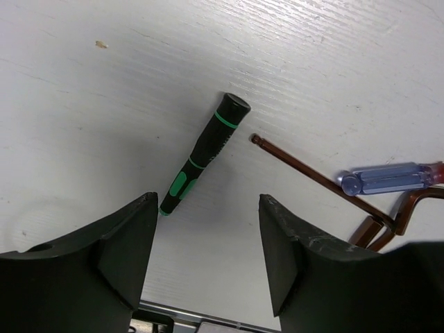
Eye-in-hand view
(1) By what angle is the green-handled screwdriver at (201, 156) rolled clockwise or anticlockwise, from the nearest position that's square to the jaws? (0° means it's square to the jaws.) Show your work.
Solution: Ends: upper (241, 99); lower (162, 214)
Axis, lower to upper (right, down, forward): [0.54, -0.72, -0.44]
Fingers: [0.00, -0.77, 0.64]
Result: Clockwise by 34 degrees.
